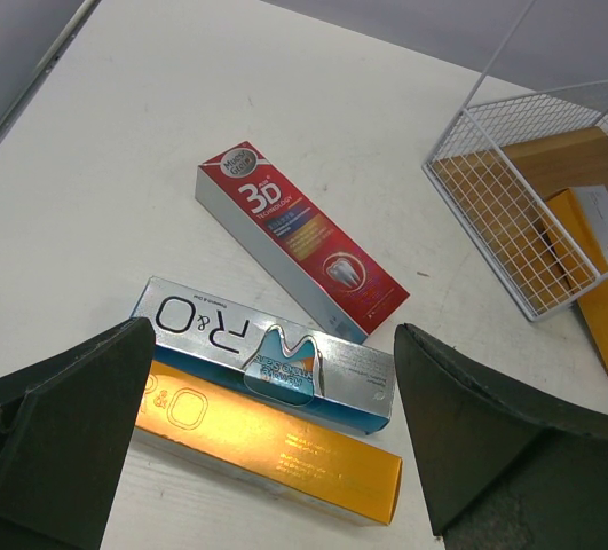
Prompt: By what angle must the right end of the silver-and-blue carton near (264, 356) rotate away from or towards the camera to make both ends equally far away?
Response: Turn it 4 deg towards the camera.

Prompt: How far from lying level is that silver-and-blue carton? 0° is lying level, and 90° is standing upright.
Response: 1 deg.

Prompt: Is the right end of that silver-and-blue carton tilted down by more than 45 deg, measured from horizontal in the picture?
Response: No.

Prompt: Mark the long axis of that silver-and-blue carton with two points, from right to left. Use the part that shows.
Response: (393, 405) and (135, 307)

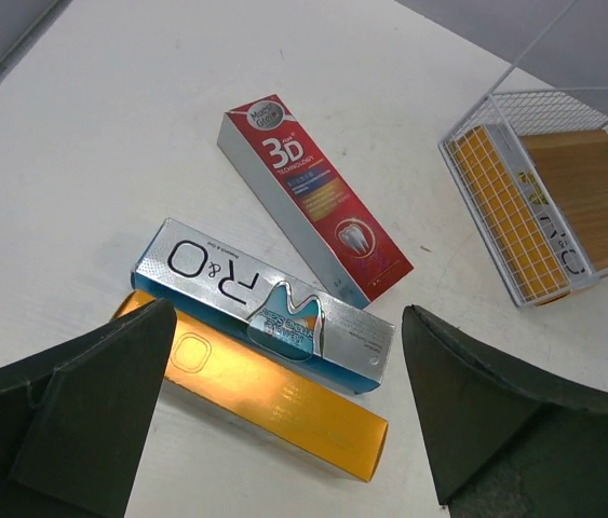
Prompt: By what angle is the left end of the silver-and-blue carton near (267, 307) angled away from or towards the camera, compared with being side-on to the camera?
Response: 7 deg towards.

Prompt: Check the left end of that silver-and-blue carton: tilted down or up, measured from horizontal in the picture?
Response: Up.

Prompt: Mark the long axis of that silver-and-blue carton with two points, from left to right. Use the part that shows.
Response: (146, 246) and (387, 367)

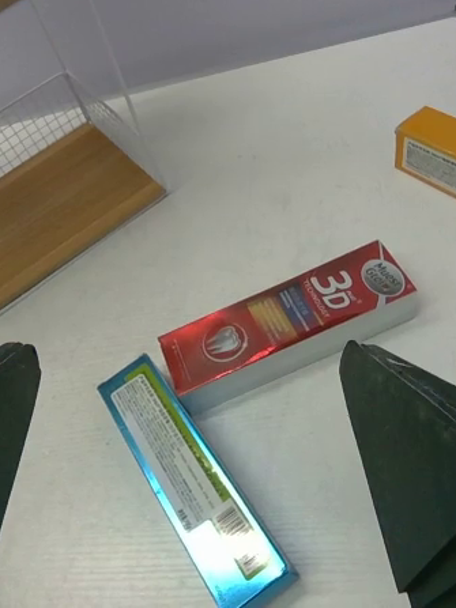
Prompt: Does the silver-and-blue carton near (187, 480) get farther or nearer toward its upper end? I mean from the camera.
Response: Farther.

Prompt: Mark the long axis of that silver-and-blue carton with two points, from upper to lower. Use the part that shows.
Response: (120, 369) and (264, 606)

